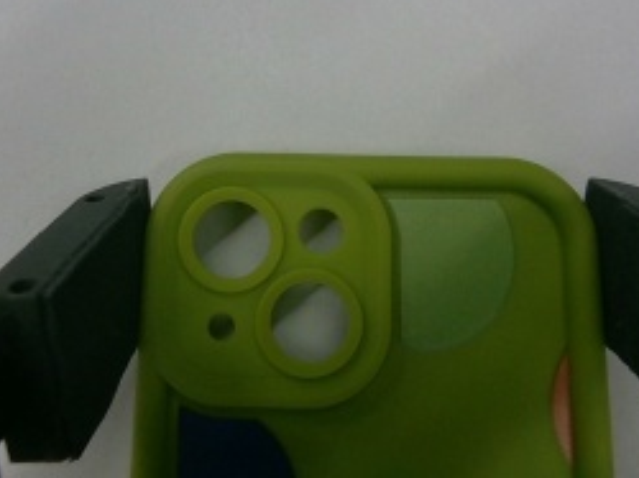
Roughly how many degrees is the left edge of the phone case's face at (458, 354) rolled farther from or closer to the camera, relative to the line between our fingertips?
1 degree closer.
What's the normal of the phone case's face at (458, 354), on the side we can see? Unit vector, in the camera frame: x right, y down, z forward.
[0.02, 0.06, -1.00]
